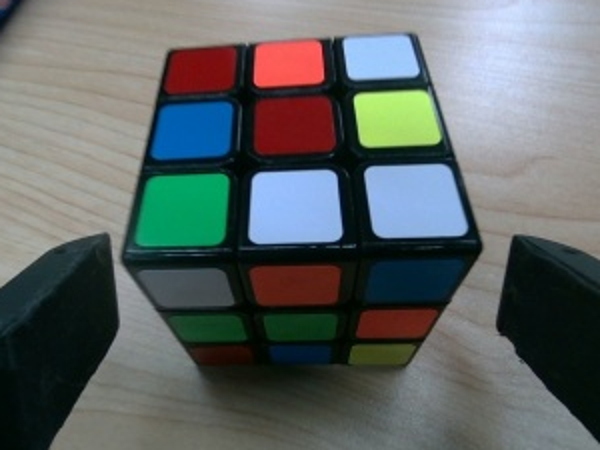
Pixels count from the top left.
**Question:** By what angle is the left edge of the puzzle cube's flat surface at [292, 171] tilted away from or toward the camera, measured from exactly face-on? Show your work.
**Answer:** Normal (right, down, forward): [-0.02, -0.54, -0.84]
Result: away from the camera by 3 degrees

